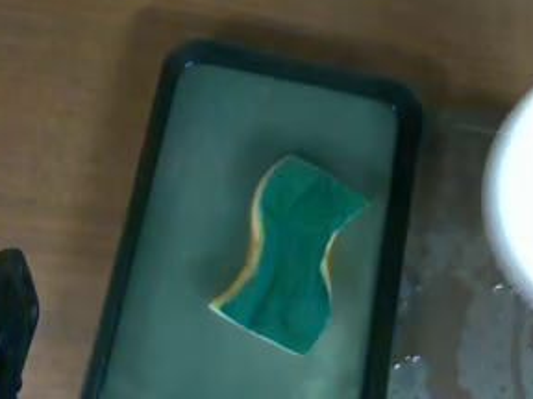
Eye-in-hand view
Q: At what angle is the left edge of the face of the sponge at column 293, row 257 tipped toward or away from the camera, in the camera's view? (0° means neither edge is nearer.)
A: Toward by 8°
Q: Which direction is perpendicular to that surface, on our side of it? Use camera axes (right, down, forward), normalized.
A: (0.10, -0.06, -0.99)
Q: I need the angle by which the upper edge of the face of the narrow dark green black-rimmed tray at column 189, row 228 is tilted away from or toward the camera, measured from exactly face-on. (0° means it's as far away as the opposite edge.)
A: 0°
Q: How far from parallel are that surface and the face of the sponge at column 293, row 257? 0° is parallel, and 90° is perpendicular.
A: 1°
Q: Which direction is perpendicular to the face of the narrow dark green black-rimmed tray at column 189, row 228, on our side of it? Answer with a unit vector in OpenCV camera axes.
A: (0.09, -0.05, -0.99)
